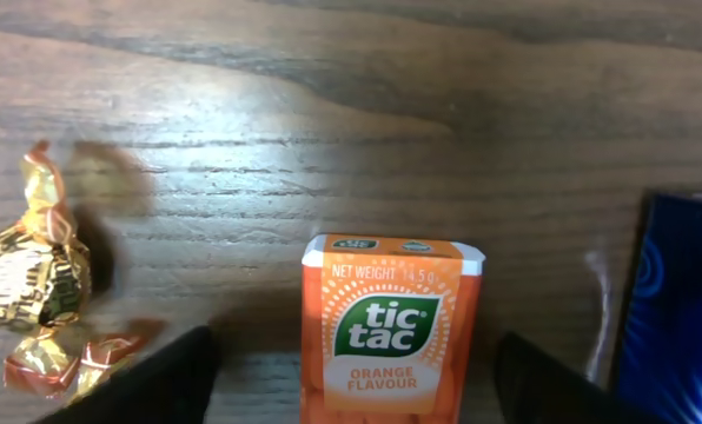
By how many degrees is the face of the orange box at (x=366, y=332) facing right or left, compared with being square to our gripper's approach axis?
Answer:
4 deg right
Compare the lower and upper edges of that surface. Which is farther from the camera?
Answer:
the lower edge
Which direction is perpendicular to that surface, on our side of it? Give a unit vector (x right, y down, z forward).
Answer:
[0.01, 0.17, -0.98]
